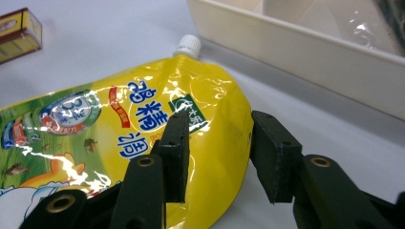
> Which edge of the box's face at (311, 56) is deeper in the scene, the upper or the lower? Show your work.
Normal (right, down, forward): x=-0.59, y=0.77, z=-0.23
Result: The lower edge
